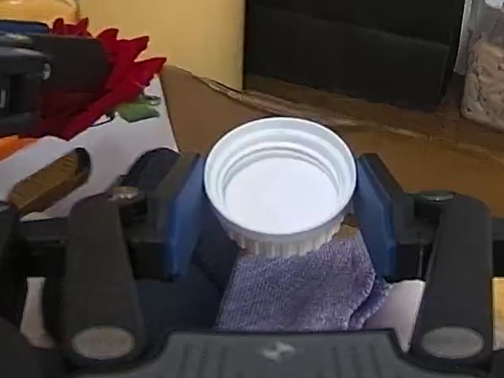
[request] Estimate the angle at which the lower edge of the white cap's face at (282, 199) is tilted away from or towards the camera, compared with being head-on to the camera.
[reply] Towards by 36°
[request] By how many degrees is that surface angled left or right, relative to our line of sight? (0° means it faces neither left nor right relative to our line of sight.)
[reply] Left by 2°
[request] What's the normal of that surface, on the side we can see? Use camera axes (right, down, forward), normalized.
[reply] [-0.06, -0.61, -0.79]
